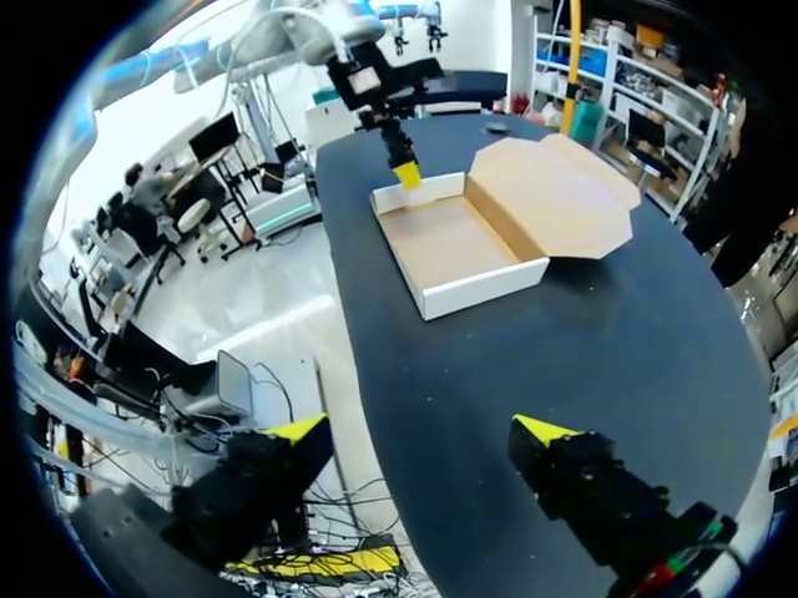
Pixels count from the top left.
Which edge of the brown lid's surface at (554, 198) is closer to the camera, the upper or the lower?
The lower edge.

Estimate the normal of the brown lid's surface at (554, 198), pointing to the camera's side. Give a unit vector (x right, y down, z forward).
(-0.46, -0.43, -0.78)

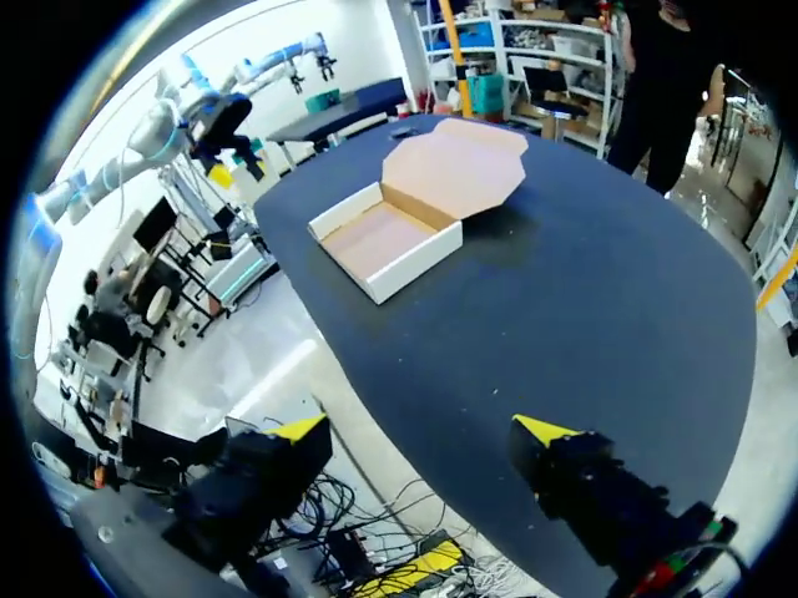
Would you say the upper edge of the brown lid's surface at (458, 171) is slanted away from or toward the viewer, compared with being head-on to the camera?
Away from the viewer.

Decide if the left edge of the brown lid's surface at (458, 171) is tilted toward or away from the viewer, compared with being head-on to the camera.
Away from the viewer.

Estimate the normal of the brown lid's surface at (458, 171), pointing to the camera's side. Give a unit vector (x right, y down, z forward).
(-0.50, -0.33, -0.80)

